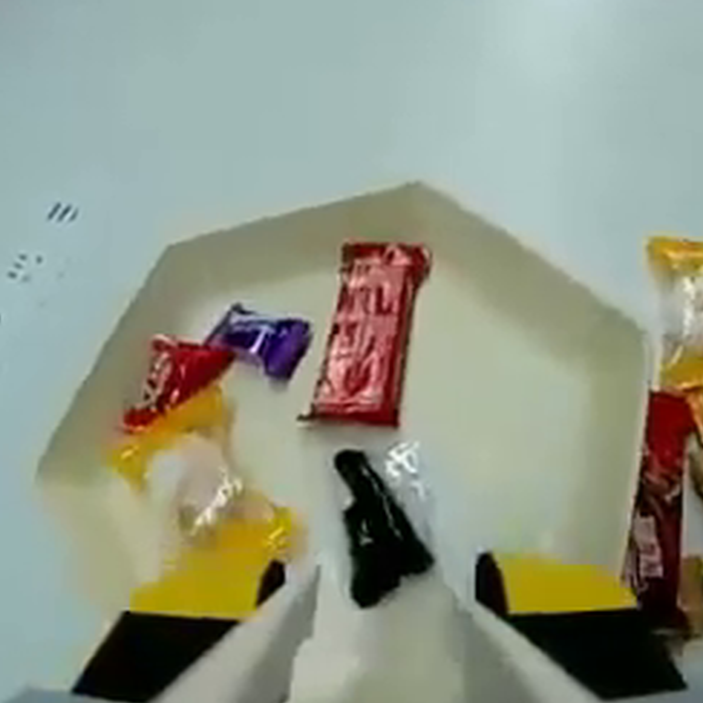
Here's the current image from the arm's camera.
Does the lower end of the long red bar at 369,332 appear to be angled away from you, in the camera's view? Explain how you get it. Ends: lower 352,427; upper 387,236
Axis, upper to lower (right, down, forward): [-0.17, 0.85, -0.51]
Result: No.
